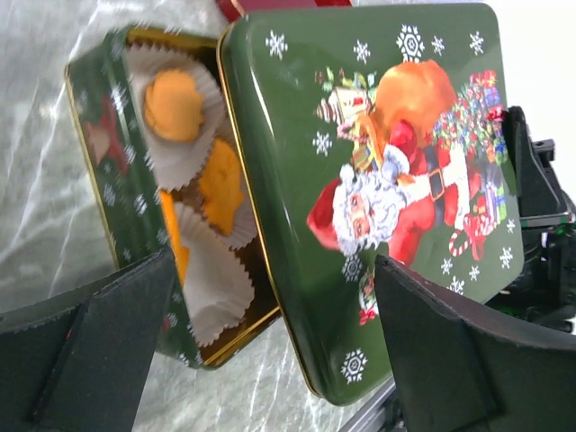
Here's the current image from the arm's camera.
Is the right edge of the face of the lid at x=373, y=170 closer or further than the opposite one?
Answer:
Further
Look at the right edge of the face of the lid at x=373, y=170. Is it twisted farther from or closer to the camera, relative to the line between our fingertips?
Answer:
Farther from the camera
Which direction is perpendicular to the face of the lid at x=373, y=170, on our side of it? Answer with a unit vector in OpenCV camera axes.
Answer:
(0.51, 0.04, -0.86)
